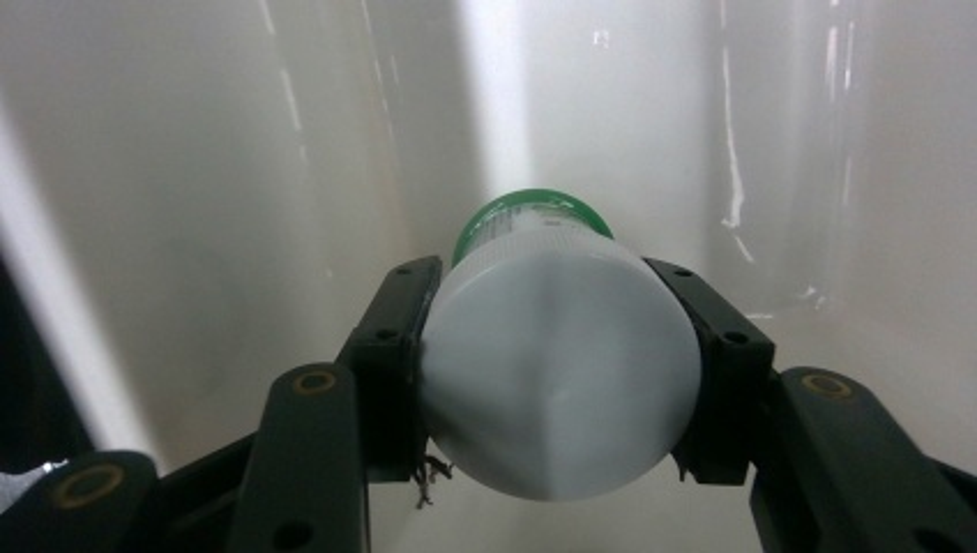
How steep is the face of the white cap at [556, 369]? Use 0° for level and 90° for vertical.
9 deg.

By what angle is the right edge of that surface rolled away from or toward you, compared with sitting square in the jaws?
3 deg toward me.

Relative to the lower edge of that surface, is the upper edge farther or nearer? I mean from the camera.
Nearer.

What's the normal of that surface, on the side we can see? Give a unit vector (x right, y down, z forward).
(-0.05, 0.19, -0.98)

